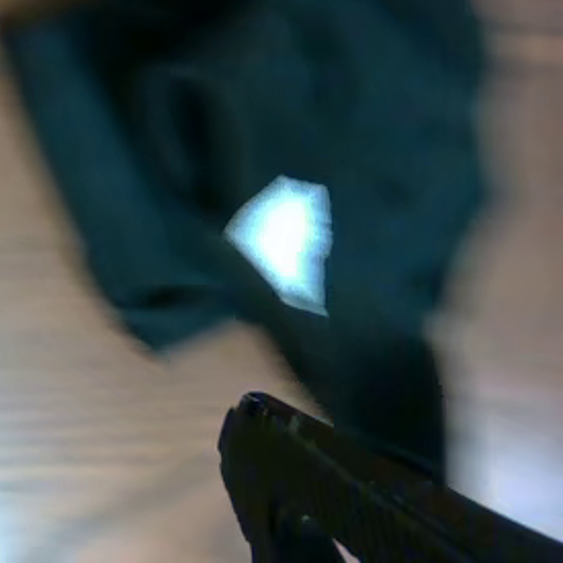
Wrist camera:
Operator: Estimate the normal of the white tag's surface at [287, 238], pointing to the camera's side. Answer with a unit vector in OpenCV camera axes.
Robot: x=0.74, y=0.21, z=-0.64
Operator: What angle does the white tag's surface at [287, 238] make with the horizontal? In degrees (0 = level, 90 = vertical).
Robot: 7 degrees
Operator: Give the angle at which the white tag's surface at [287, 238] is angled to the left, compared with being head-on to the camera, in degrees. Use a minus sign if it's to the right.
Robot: -49
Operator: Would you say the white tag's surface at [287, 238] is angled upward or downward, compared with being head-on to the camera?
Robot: down
